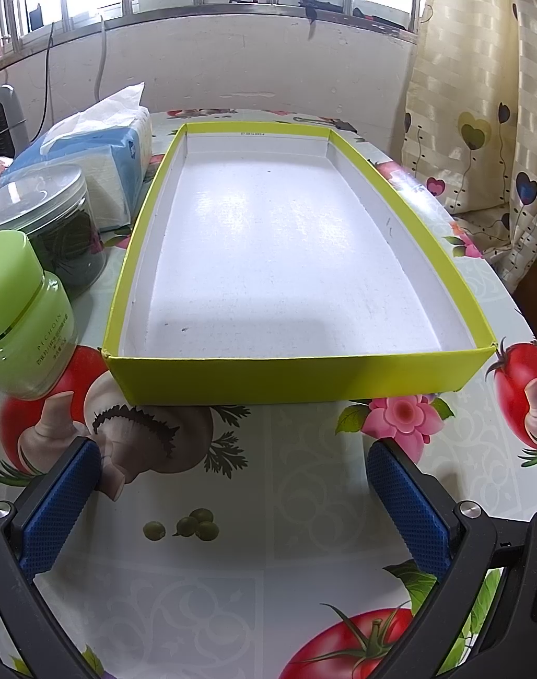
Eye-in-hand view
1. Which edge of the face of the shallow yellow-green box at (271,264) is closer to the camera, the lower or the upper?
Lower
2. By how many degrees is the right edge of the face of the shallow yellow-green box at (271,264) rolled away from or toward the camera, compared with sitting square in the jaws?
Toward by 1°
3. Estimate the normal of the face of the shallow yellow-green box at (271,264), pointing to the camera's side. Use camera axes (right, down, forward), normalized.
[0.09, -0.60, -0.79]
